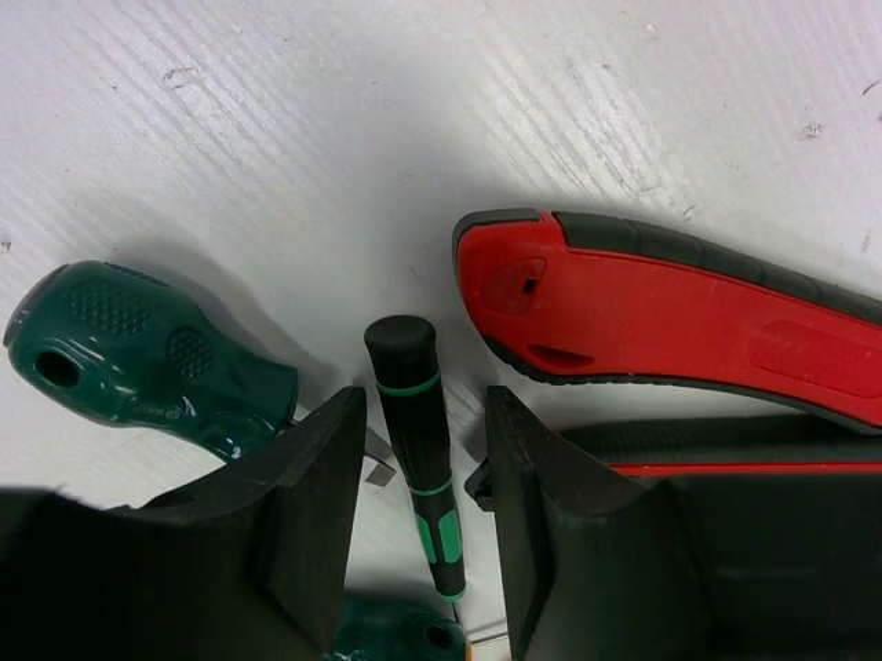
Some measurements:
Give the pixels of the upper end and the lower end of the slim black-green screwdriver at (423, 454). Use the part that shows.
(395, 315) and (454, 607)
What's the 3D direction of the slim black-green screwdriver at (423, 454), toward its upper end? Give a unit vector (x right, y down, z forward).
[-0.14, -0.88, -0.45]
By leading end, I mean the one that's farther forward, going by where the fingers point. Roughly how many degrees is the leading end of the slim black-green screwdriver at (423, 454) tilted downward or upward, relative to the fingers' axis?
67° up
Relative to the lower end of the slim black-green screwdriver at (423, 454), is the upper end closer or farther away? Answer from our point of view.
closer
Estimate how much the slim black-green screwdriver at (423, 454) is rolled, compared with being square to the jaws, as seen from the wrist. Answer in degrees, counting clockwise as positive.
-8
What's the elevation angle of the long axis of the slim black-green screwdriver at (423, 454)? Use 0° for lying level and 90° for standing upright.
2°
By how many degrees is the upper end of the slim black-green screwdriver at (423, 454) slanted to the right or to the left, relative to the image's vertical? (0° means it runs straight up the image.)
11° left
